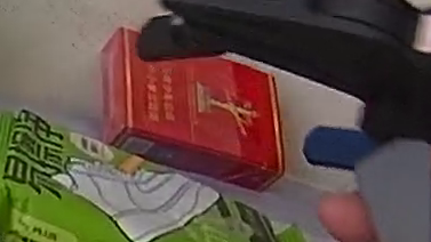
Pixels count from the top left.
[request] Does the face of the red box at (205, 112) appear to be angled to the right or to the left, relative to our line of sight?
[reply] right
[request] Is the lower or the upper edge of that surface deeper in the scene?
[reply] upper
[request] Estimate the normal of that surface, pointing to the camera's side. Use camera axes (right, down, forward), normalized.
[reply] (0.50, -0.46, -0.73)
